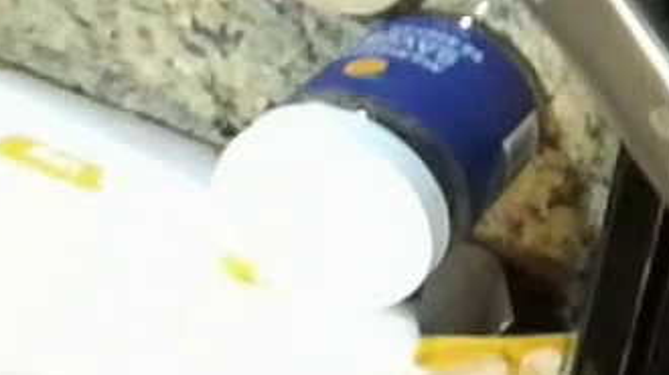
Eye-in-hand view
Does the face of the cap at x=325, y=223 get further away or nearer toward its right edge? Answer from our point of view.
nearer
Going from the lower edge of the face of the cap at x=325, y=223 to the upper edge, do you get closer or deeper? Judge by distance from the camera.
closer
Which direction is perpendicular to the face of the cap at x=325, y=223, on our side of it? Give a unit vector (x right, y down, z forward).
(-0.48, 0.49, -0.73)
